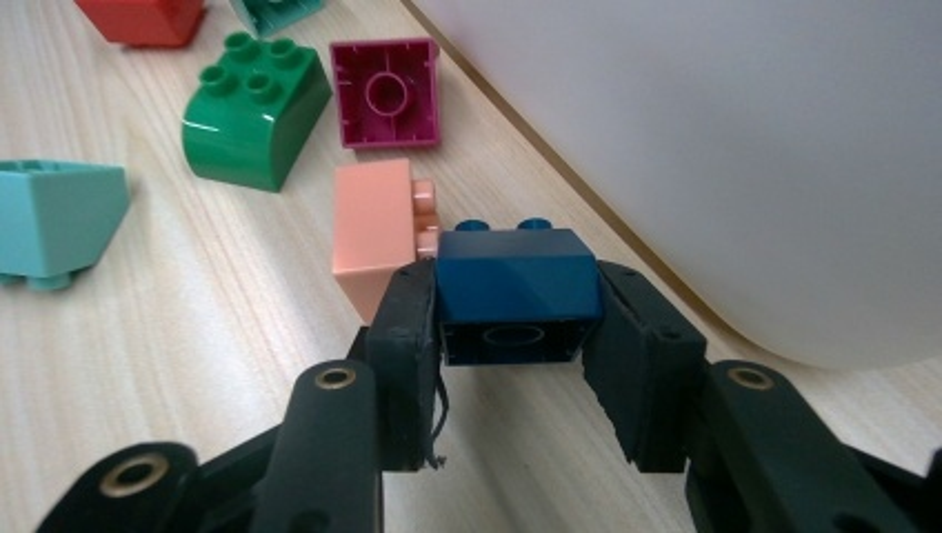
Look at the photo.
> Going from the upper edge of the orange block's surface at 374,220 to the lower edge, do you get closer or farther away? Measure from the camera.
closer
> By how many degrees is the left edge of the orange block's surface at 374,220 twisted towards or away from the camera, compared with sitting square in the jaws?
away by 4°
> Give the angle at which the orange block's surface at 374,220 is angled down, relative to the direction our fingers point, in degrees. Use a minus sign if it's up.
-44
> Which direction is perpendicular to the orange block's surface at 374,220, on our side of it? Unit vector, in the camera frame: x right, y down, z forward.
x=-0.07, y=-0.44, z=-0.90
